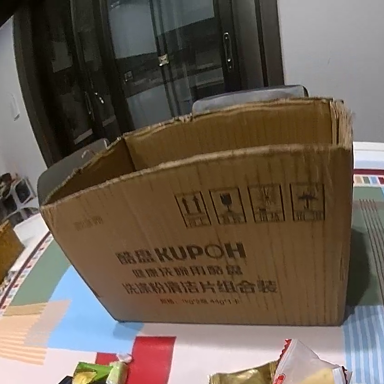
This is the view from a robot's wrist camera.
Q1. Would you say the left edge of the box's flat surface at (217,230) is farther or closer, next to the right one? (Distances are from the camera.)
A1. Farther

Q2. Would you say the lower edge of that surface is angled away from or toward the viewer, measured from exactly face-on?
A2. Away

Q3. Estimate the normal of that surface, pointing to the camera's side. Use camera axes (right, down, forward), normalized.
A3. x=-0.35, y=0.51, z=-0.79

